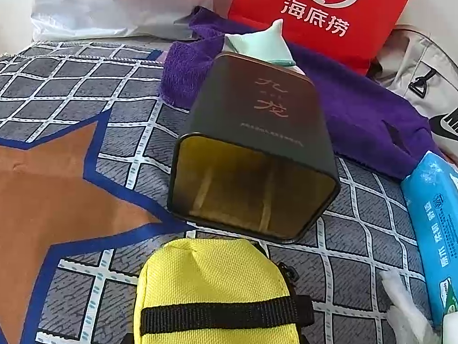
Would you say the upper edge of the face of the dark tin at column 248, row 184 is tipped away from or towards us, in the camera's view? towards us
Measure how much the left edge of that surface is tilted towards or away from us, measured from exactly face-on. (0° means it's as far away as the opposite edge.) away from us by 7 degrees
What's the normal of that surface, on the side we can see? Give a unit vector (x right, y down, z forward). (-0.12, 0.68, -0.73)
